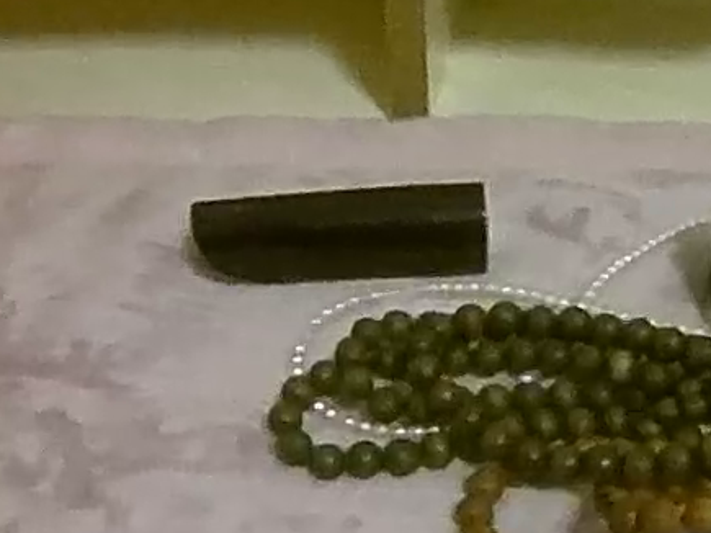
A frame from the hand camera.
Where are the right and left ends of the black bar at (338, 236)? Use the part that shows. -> (488, 227) and (188, 245)
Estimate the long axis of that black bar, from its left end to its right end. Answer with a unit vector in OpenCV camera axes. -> [1.00, -0.06, -0.08]
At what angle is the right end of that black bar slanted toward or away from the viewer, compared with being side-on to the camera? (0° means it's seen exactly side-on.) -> 5° toward the viewer
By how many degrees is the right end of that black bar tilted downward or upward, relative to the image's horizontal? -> 3° upward
